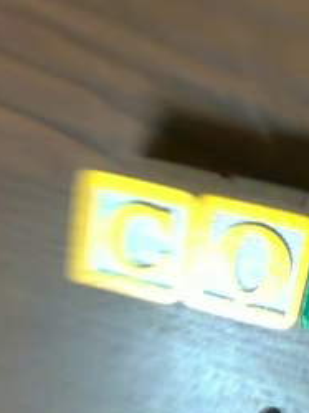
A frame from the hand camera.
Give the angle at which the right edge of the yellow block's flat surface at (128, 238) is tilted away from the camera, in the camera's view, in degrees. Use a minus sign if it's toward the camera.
-25
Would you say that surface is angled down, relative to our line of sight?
yep
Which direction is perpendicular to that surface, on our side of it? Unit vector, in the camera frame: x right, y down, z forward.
[-0.37, 0.17, -0.91]
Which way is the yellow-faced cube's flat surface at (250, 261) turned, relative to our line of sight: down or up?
down
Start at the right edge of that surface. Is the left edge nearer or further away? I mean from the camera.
further away
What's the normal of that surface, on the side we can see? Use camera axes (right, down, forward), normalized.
[-0.37, 0.17, -0.91]
